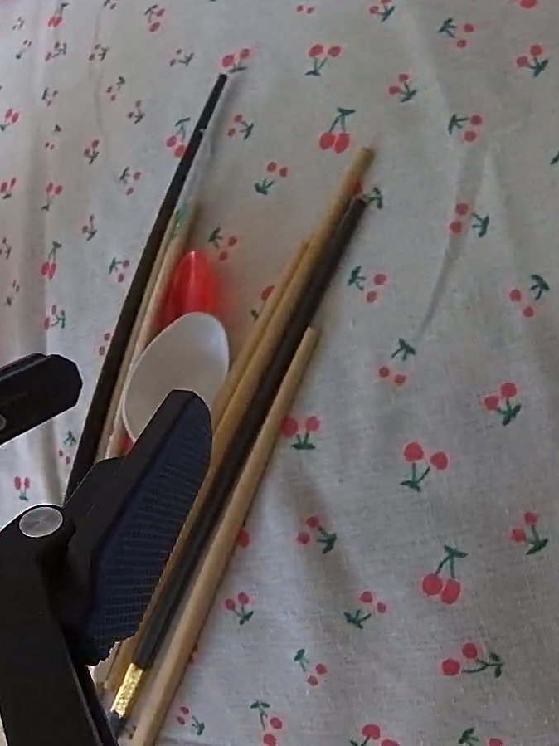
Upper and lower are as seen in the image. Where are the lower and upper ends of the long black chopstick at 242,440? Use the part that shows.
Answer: 135,680 and 360,198
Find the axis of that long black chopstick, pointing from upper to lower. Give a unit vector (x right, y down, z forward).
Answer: (-0.43, 0.89, 0.16)
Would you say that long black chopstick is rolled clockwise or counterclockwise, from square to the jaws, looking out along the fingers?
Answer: clockwise
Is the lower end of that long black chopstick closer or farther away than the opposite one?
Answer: farther away
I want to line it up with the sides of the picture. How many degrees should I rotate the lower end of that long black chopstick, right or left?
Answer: turn it 25° right
